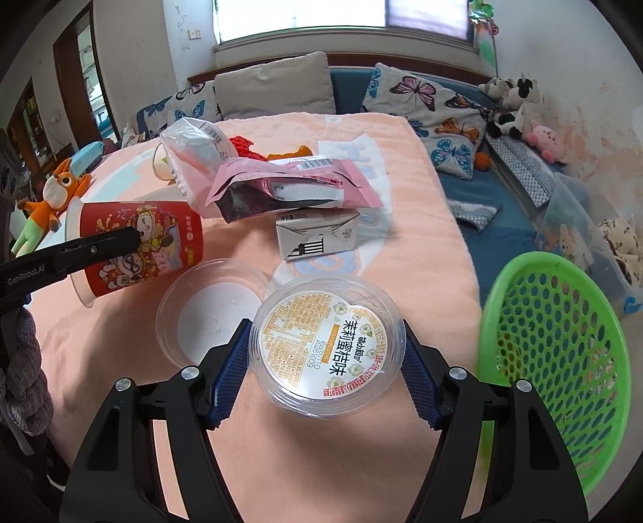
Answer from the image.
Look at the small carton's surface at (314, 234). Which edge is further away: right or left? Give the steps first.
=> Normal (right, down, forward): x=0.22, y=0.73, z=-0.65
Result: right
